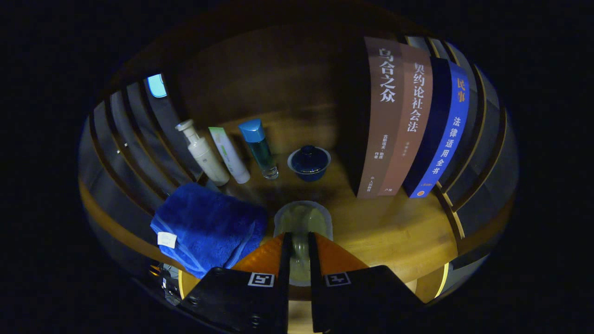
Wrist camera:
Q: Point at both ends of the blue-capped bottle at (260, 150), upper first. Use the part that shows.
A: (248, 120) and (273, 179)
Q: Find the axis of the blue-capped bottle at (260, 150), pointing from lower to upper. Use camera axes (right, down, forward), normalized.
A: (-0.14, -0.68, -0.72)
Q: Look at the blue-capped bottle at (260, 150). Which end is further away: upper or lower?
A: the lower end
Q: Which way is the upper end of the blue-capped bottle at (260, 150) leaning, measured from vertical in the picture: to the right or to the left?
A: to the left
